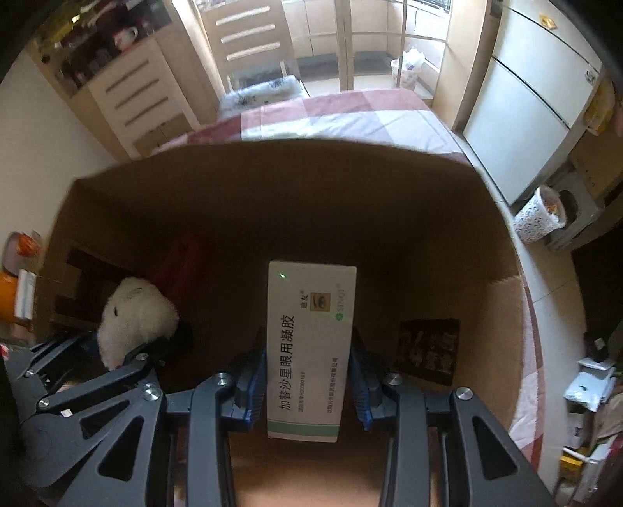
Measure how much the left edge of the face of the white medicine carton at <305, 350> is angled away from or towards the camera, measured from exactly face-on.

4 degrees away from the camera

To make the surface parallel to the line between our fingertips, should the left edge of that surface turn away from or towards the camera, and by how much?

turn it 3 degrees towards the camera

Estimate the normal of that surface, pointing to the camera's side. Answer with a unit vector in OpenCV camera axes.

[-0.04, -0.07, -1.00]

